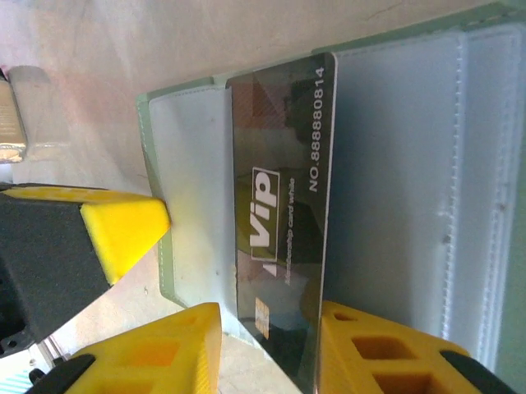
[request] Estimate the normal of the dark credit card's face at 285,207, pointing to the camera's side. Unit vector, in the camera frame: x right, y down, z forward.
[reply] x=-0.81, y=0.12, z=-0.57
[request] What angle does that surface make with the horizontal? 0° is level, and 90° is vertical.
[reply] 10 degrees
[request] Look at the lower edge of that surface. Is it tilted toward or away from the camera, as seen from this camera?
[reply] away
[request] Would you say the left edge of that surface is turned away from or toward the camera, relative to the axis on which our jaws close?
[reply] away
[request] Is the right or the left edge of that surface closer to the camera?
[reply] right
